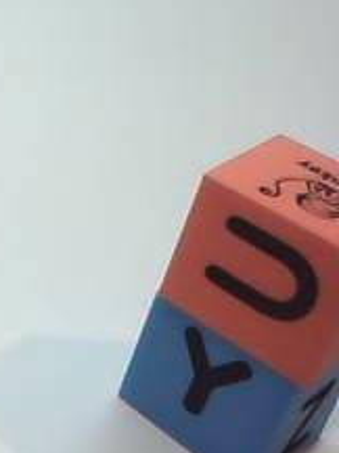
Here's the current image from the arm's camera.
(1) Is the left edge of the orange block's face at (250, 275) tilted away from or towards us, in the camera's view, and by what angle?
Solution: Away by 31°
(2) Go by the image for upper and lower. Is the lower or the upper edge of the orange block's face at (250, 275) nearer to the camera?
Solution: Upper
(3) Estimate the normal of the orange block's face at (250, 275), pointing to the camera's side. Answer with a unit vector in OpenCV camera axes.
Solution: [-0.53, 0.31, -0.79]
